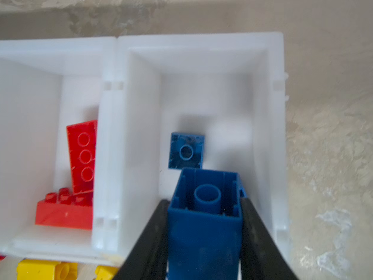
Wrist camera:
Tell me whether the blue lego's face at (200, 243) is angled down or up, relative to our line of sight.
Down
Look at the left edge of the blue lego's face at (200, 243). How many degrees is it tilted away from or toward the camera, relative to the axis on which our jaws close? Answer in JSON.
{"direction": "away", "degrees": 3}
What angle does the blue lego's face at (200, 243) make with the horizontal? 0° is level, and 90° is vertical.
10°
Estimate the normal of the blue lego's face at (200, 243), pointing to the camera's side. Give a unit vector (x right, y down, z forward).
(-0.15, 0.25, -0.96)
